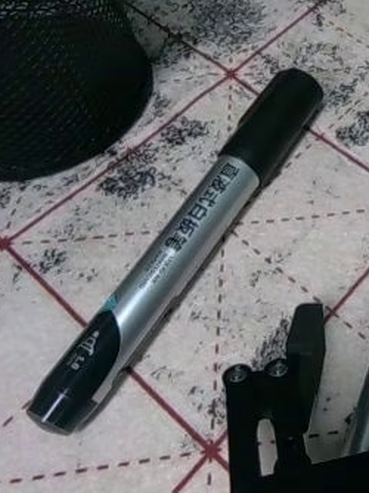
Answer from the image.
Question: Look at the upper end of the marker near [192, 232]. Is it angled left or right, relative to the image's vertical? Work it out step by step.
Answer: Ends: upper [311, 77]; lower [44, 427]
Result: right

